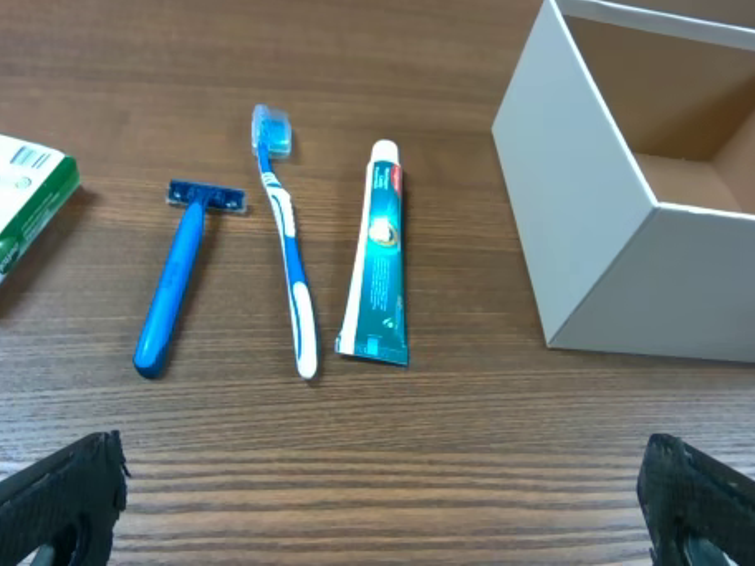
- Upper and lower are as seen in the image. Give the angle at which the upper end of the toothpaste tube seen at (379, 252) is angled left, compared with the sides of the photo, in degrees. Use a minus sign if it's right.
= -4
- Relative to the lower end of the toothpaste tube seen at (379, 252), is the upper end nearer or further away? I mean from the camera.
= further away
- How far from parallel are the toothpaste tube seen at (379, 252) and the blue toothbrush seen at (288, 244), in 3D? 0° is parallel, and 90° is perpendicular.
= 18 deg
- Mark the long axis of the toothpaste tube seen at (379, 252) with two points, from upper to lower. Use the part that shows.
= (387, 141) and (371, 362)
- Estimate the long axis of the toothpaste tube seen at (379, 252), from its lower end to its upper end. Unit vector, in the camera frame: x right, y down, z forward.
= [0.06, -0.86, 0.51]
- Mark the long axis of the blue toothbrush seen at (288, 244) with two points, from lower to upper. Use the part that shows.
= (314, 378) and (260, 104)
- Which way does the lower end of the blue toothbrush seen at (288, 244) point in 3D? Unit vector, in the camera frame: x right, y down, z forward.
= [0.24, 0.78, -0.57]
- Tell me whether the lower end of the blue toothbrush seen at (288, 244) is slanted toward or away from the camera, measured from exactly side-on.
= toward the camera
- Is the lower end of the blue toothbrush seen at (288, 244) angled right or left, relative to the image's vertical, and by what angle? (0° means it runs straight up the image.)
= 11 deg right
